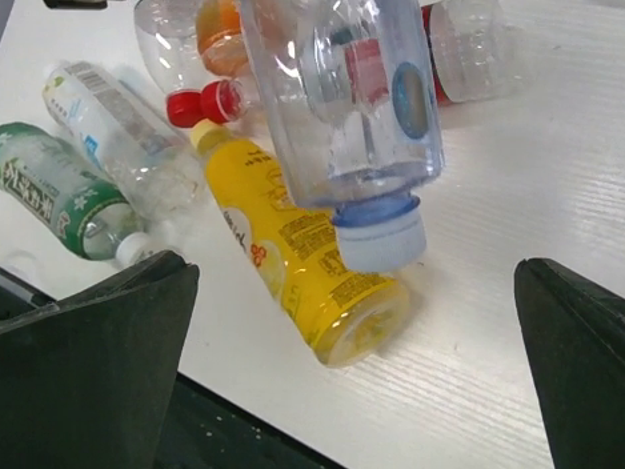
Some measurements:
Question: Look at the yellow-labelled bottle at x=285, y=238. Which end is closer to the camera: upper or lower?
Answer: lower

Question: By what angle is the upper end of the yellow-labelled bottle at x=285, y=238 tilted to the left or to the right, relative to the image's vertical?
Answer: 37° left

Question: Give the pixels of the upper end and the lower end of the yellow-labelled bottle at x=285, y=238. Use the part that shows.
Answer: x=199, y=123 and x=370, y=352

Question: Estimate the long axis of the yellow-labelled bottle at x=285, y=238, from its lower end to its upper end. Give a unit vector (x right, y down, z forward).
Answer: (-0.51, -0.64, 0.58)

